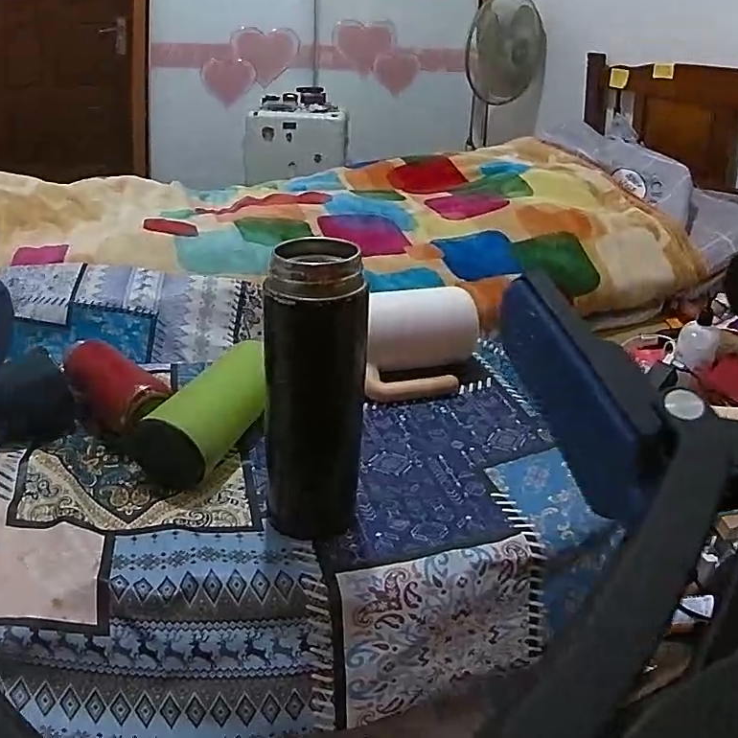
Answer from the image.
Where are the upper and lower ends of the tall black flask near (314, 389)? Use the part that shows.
(308, 236) and (317, 541)
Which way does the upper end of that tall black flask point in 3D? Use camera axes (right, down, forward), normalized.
[-0.01, -0.88, -0.47]
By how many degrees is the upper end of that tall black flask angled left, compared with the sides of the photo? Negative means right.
2
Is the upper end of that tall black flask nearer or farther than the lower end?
nearer
